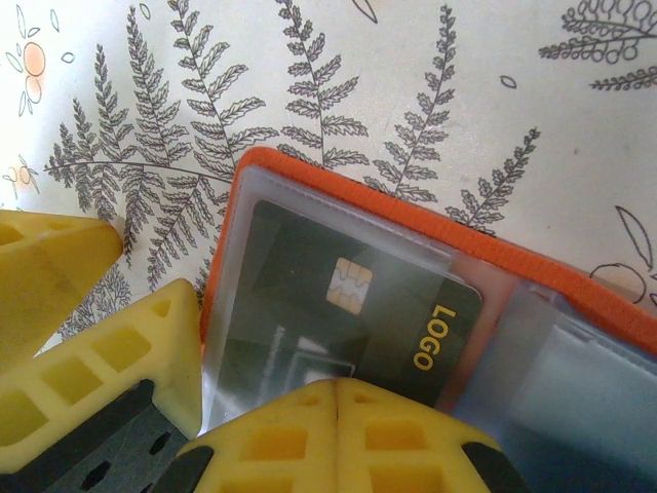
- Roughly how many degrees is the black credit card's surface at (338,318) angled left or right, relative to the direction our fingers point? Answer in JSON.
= {"direction": "left", "degrees": 28}
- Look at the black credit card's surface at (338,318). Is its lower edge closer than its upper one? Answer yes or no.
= no
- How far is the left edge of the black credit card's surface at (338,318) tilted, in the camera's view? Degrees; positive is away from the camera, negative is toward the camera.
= 28
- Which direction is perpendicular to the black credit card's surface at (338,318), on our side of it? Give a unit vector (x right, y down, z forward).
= [-0.46, 0.21, -0.87]
